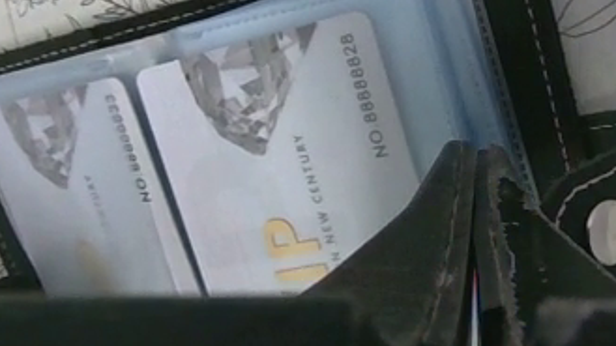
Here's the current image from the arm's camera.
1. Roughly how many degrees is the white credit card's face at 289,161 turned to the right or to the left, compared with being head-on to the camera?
30° left
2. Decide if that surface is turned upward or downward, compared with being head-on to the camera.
down
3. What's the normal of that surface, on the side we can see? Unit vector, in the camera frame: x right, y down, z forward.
[-0.46, 0.32, -0.83]
